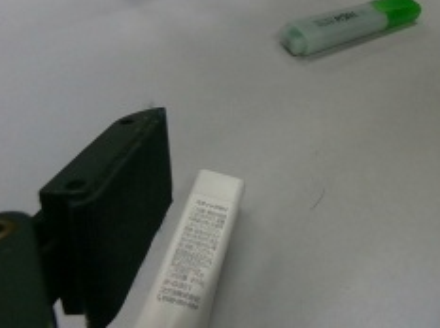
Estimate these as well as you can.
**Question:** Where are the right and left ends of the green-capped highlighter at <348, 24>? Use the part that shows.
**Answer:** <419, 5> and <281, 42>

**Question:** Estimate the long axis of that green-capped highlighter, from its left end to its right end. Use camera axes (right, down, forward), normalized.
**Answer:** x=0.86, y=-0.36, z=0.36

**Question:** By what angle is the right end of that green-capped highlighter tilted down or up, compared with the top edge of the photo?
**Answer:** 15° up

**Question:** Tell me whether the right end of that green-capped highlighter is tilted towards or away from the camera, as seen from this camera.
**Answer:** away

